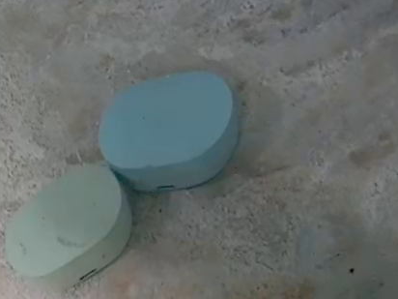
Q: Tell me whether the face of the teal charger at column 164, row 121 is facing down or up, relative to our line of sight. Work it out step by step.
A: Normal (right, down, forward): (-0.16, -0.50, -0.85)
Result: Up
